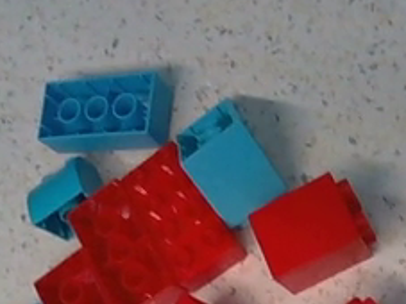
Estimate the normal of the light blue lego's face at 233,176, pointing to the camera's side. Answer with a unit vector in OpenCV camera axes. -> (0.04, 0.29, -0.96)
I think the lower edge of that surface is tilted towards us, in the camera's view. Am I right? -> Nope.
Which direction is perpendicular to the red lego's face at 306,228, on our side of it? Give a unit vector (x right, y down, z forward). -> (-0.37, -0.35, -0.86)
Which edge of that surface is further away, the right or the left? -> The left edge.
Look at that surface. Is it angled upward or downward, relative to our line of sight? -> Upward.
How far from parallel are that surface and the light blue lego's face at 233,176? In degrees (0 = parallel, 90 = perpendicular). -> 45 deg.
